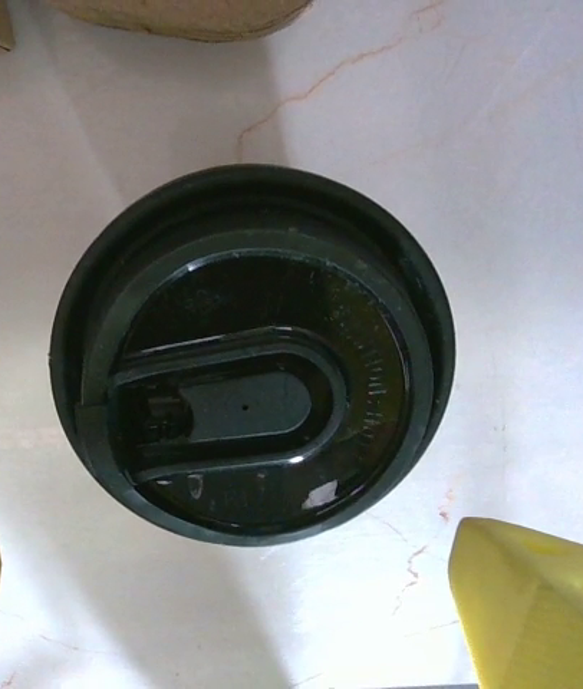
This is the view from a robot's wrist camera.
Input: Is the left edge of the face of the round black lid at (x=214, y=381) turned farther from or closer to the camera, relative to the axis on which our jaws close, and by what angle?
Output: 5 degrees closer to the camera
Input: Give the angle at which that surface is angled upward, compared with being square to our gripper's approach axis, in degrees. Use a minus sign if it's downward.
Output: 0
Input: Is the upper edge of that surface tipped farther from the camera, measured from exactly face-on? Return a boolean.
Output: false
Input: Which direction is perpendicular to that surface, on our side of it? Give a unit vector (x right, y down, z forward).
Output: (0.20, 0.45, -0.87)
